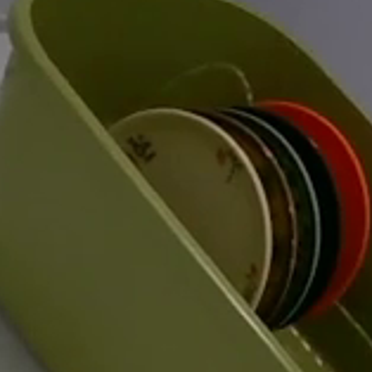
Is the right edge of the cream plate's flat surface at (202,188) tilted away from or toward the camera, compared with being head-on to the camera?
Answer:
Toward
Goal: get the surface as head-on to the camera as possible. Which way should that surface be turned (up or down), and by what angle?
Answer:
0 degrees
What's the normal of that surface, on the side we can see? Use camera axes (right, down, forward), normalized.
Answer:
x=-0.51, y=0.00, z=-0.86
